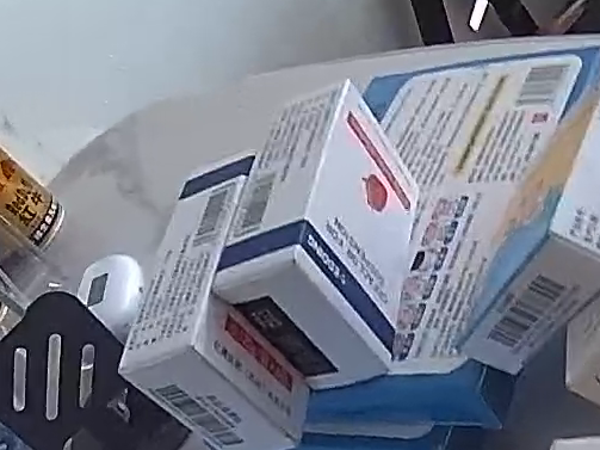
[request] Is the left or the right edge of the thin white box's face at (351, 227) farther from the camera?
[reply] the right edge
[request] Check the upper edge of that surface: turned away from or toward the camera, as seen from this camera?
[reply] away from the camera
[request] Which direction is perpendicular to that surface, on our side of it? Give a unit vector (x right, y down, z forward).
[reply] x=0.83, y=-0.27, z=-0.48
